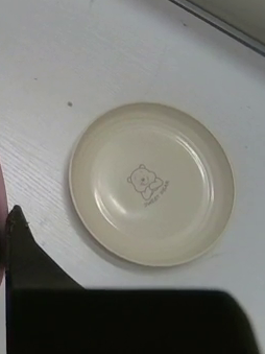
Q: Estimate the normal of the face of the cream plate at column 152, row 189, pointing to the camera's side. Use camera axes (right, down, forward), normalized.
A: (0.28, -0.25, -0.93)
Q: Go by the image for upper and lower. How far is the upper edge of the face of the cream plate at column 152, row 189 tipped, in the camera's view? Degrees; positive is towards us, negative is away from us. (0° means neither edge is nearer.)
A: -14
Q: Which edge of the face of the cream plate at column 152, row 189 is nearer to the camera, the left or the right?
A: Left.
